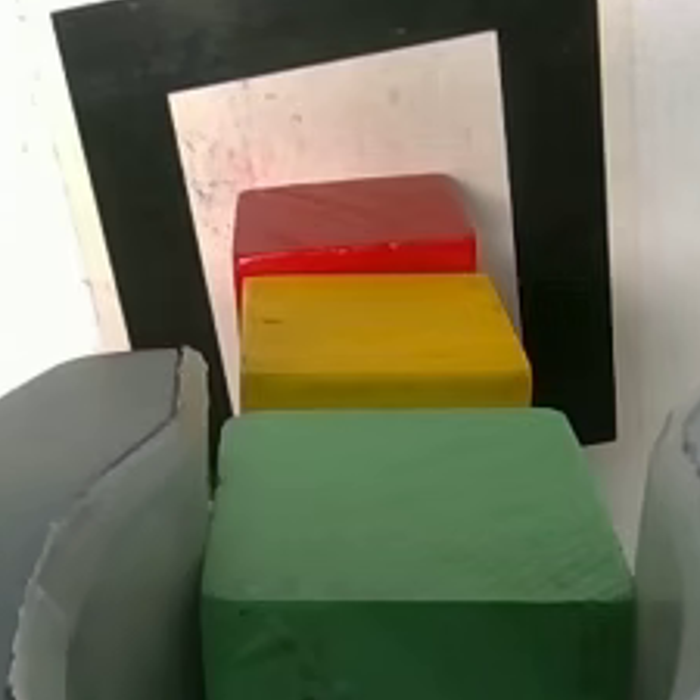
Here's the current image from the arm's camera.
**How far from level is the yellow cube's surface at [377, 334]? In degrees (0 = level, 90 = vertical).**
87 deg

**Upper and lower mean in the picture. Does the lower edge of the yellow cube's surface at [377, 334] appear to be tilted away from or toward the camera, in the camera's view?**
toward

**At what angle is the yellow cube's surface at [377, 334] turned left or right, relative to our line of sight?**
0 deg

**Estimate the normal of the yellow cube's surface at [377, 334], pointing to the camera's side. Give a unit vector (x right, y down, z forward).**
[-0.01, -0.90, -0.43]

